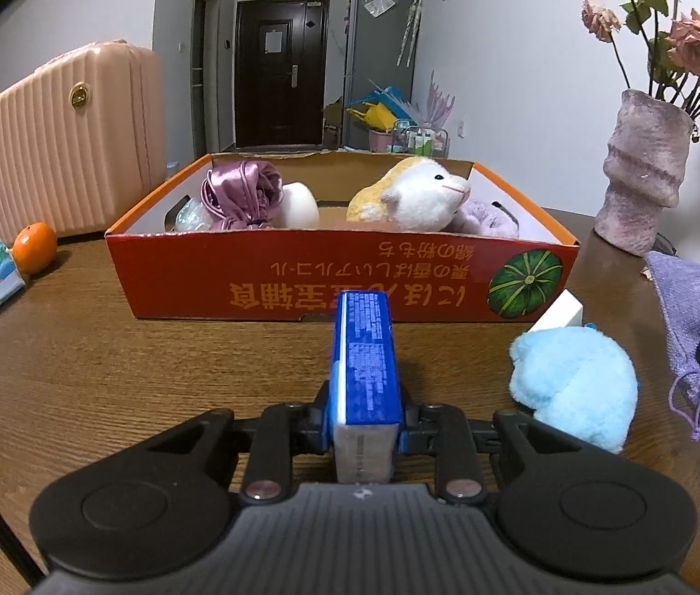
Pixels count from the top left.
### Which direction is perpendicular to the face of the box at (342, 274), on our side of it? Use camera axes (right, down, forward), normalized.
[0.03, 0.63, -0.77]

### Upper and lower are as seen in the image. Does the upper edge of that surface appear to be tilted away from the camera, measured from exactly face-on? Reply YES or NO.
NO

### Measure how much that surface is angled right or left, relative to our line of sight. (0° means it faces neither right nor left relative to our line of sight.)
1 deg right

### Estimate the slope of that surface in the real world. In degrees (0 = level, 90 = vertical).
86 deg

